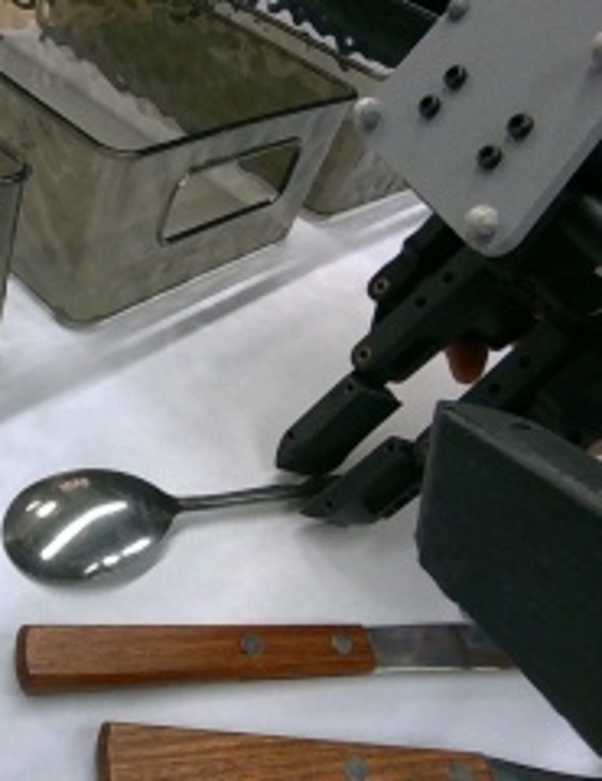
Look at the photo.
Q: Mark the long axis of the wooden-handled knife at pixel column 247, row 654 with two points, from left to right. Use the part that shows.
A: column 17, row 659 and column 505, row 647
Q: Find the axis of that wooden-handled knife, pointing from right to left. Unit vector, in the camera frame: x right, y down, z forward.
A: (-0.87, -0.07, -0.49)
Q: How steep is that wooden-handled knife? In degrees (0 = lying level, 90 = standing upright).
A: 1 degree
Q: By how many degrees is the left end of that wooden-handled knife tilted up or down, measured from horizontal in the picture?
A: Down by 1 degree
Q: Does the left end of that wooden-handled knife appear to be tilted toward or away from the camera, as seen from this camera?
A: Toward the camera
